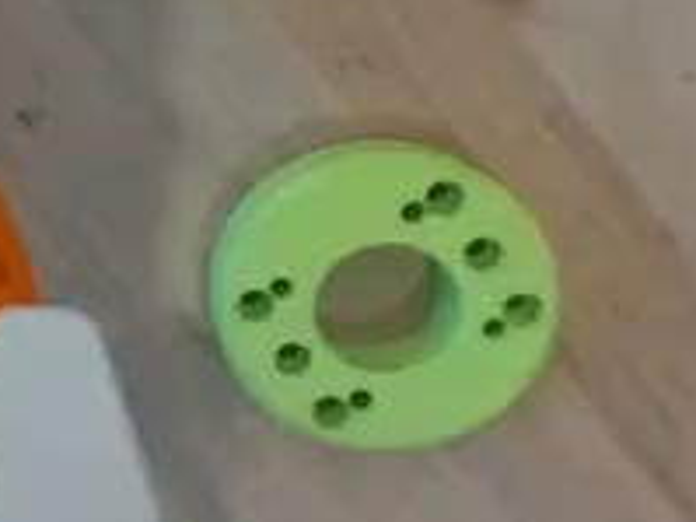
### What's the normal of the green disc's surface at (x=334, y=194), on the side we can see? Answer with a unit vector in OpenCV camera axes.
x=0.25, y=0.35, z=-0.90

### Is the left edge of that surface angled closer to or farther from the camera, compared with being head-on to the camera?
Closer

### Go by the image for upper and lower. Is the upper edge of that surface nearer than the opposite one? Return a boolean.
True

